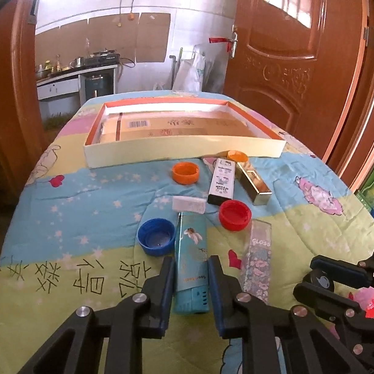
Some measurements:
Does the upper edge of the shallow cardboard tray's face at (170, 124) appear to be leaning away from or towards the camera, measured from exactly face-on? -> Away from the camera.
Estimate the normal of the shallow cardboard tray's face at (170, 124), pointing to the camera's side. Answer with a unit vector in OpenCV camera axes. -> x=0.10, y=-0.78, z=-0.62
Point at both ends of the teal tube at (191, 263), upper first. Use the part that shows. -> (191, 212) and (191, 314)
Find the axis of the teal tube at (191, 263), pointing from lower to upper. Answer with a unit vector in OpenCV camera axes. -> x=0.01, y=-0.70, z=0.71
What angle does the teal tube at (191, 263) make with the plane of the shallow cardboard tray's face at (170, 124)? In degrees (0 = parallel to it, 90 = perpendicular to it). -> 6 deg.
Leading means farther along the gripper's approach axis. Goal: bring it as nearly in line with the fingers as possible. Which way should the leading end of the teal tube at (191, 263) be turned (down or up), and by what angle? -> Turn it 37 deg down.
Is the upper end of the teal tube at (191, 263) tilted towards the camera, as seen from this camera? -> No.
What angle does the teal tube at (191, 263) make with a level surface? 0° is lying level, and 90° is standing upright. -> 5 deg.
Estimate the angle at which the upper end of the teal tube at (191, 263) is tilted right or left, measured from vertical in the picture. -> 0 deg.
